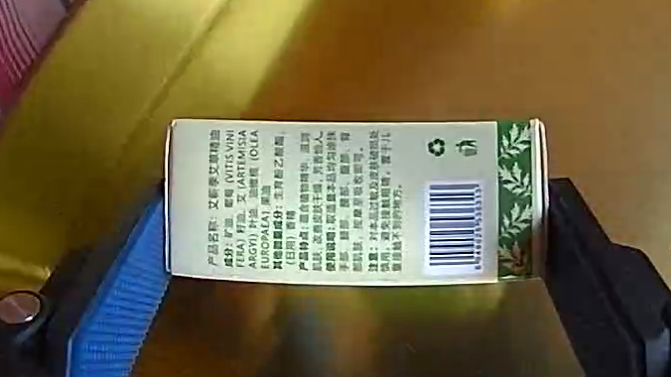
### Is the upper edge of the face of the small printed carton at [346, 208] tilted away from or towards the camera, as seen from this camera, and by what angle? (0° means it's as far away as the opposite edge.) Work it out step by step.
Normal (right, down, forward): [-0.12, -0.09, -0.99]
Result: 3 deg away from the camera.

